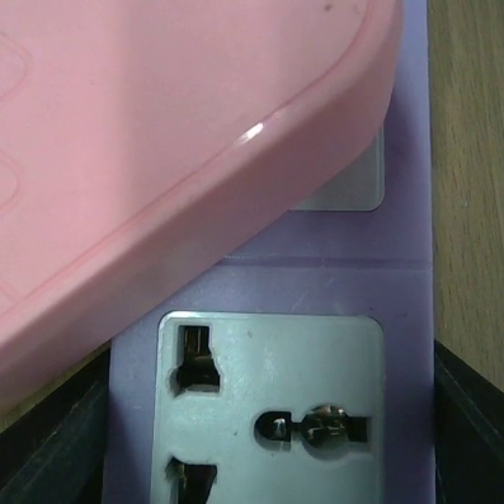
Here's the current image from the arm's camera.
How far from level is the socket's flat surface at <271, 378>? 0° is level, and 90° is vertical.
22°
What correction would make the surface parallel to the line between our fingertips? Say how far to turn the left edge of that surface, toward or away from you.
turn it toward me by 6°
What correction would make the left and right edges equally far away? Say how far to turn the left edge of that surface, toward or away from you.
turn it toward me by 6°
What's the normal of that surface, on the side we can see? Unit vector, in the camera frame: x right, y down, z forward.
(-0.14, -0.08, -0.99)
